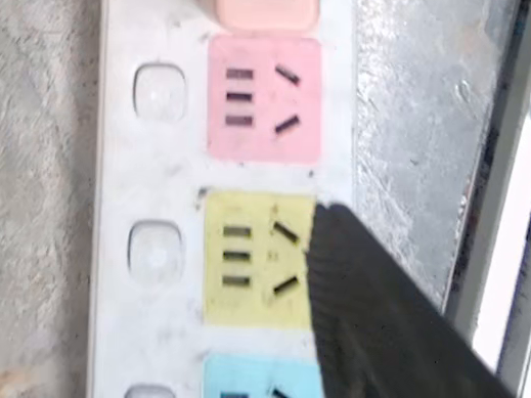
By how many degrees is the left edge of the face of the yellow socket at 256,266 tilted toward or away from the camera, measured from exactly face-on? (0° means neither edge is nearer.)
9 degrees toward

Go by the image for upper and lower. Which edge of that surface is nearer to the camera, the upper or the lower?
upper

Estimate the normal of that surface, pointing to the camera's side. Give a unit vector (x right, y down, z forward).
[0.17, 0.33, -0.93]

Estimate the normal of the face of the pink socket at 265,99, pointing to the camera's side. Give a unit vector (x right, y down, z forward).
[0.16, 0.32, -0.93]

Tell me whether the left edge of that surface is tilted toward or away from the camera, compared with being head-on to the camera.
toward

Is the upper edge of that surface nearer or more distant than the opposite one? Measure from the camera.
nearer

